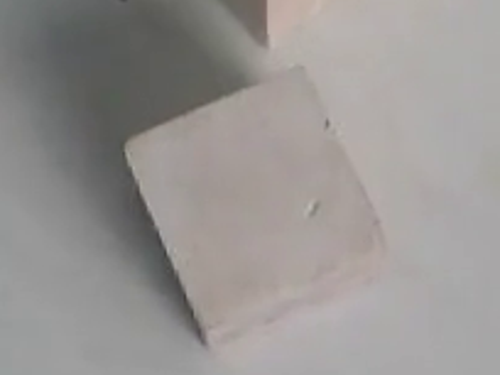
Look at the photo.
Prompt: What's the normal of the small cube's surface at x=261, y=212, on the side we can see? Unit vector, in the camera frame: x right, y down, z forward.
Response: x=-0.02, y=-0.27, z=-0.96

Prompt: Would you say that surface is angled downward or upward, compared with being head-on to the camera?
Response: upward

